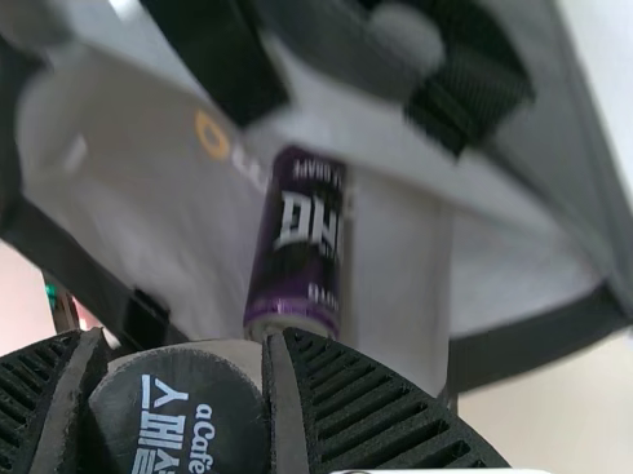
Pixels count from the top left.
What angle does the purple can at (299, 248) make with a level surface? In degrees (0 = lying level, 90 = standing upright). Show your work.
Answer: Ends: upper (308, 147); lower (291, 344)
Axis, lower to upper (right, down, forward): [0.04, -0.74, 0.67]
Up: [0.27, -0.42, -0.87]
Result: 15°
